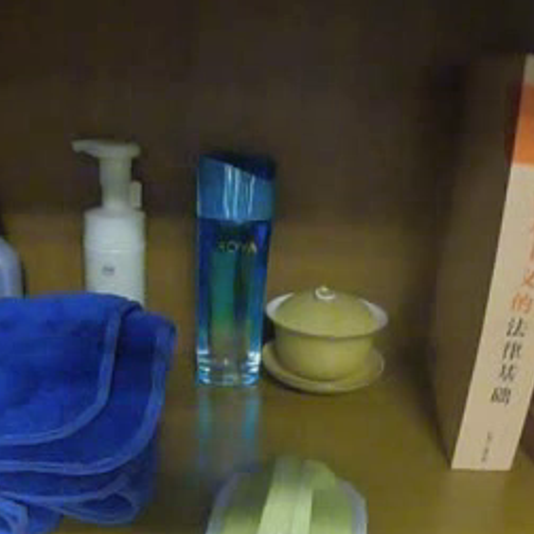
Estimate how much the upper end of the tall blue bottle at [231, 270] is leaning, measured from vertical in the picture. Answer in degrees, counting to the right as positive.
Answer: 3
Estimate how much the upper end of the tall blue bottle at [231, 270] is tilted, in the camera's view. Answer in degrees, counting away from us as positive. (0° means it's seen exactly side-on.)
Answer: -23
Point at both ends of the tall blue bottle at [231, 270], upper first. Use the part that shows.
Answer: [238, 154] and [227, 386]
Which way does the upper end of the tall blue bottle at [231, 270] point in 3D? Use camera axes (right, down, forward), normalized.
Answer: x=0.06, y=-0.93, z=-0.36
